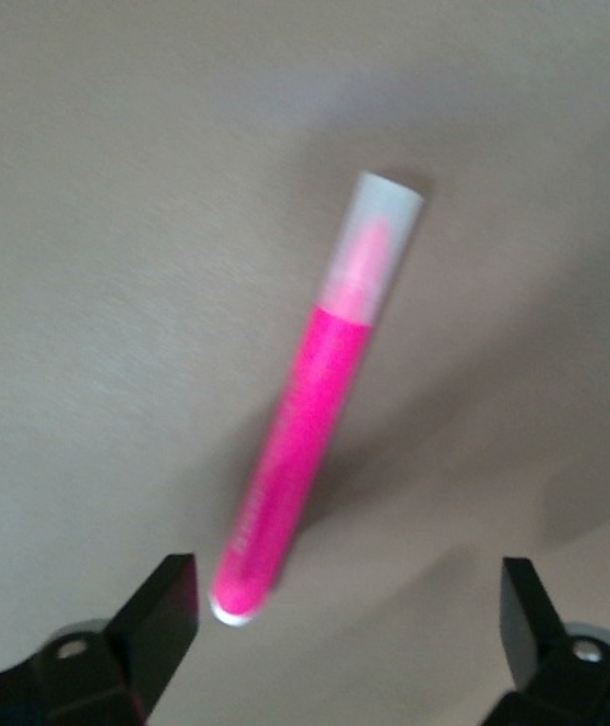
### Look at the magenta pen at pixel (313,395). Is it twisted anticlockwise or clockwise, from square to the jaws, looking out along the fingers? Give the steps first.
Ends: lower (229,624); upper (392,181)
Axis, upper to lower (right, down, forward): x=-0.33, y=0.91, z=0.25
Fingers: x=0.14, y=-0.11, z=0.98
Result: Clockwise.

